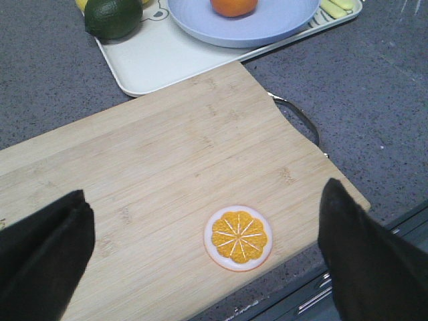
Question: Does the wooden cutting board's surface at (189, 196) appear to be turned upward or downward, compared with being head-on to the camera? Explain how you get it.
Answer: Normal (right, down, forward): [-0.05, -0.56, -0.83]
Result: upward

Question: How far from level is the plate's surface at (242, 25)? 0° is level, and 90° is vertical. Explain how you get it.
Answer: Normal (right, down, forward): [-0.05, -0.56, -0.83]
Up: [-0.07, -0.59, -0.80]
Result: 2 degrees

